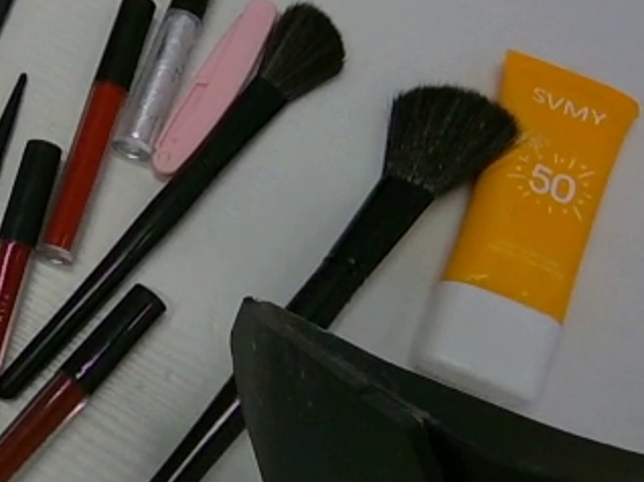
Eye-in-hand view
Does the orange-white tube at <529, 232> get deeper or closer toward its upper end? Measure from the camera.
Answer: Deeper.
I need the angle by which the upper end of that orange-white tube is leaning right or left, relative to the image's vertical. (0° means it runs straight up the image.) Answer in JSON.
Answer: {"direction": "right", "degrees": 21}
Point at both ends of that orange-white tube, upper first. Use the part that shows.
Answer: <592, 64> and <469, 391>
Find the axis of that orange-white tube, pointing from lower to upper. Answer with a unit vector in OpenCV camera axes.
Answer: x=0.36, y=-0.86, z=0.37
